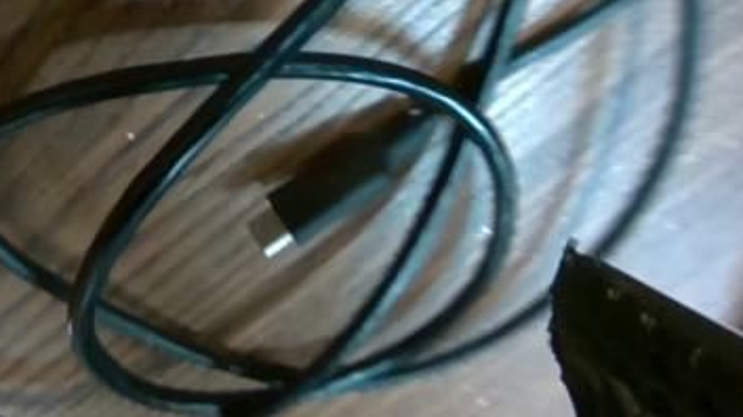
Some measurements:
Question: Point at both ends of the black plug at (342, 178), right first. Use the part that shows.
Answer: (431, 117) and (254, 239)

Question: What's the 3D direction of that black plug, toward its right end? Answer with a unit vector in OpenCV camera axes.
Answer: x=0.81, y=-0.57, z=0.11

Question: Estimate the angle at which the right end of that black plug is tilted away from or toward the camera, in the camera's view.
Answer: 6° away from the camera.

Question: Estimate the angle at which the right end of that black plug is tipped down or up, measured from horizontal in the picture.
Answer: 34° up.

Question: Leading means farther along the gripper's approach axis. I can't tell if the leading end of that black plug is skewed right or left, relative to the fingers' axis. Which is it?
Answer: Right.

